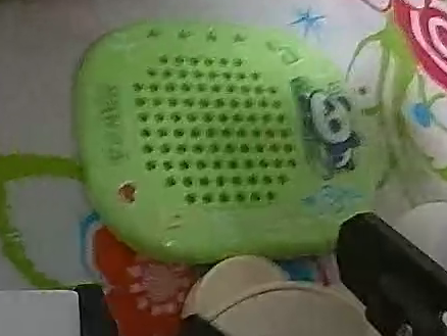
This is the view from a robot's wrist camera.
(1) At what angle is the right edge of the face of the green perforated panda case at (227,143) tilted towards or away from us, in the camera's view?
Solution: Away by 26 deg
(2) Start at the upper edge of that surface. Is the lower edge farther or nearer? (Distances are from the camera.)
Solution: Nearer
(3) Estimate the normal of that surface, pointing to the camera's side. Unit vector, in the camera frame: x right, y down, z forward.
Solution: x=0.38, y=-0.44, z=-0.81
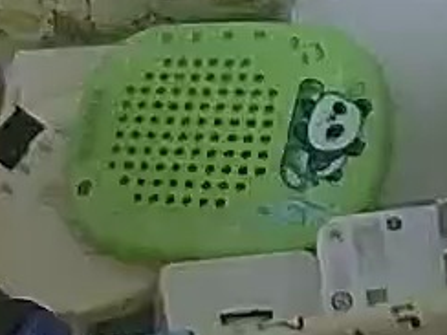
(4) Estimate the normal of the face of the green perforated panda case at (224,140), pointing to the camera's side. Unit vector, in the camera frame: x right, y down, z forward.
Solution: x=-0.27, y=-0.45, z=-0.85
